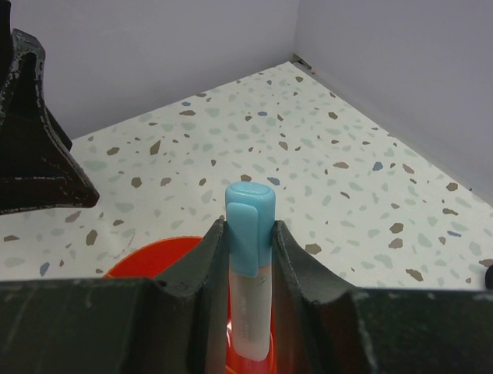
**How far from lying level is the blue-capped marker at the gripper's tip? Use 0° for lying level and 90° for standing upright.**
69°.

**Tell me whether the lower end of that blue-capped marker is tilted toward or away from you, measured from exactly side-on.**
Away from me.

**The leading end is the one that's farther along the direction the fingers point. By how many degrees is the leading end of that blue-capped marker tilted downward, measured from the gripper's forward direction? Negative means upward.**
-70

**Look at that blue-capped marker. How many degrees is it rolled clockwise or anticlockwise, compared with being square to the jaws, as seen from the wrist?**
0°.

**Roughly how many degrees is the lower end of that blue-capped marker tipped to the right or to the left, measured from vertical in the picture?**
0°.

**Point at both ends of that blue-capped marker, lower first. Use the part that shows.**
(250, 360) and (249, 181)

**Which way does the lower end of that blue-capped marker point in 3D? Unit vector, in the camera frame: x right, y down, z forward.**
x=0.01, y=0.87, z=0.50

